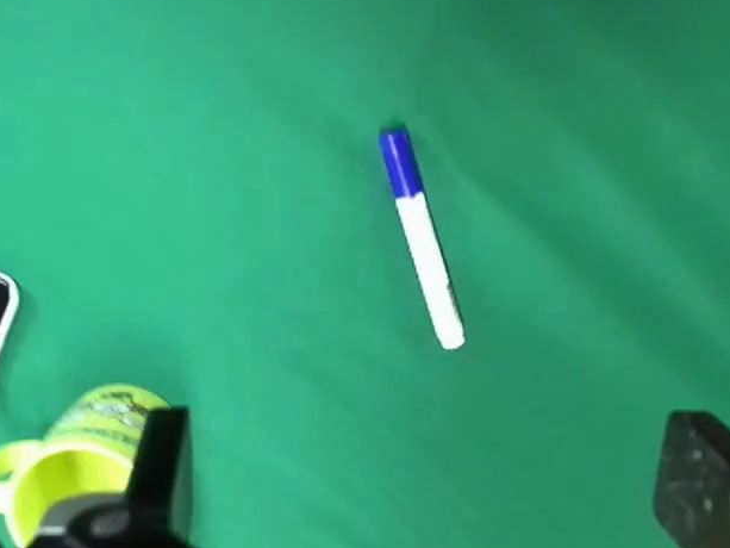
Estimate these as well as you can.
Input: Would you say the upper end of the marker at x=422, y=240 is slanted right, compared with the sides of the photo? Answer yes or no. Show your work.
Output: Ends: upper x=391, y=129; lower x=453, y=349
Result: no
